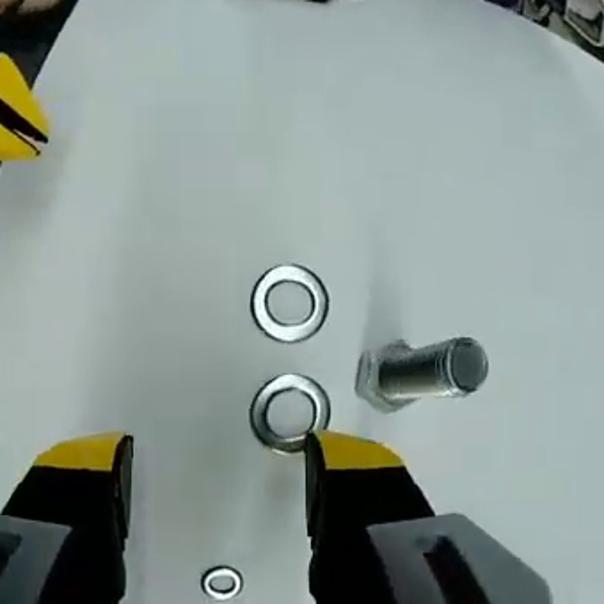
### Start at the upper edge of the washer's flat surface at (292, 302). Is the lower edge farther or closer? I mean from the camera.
Closer

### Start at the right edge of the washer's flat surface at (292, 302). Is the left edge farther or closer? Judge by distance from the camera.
Closer

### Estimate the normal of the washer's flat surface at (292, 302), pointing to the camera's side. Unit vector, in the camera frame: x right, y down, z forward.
(0.19, -0.24, -0.95)

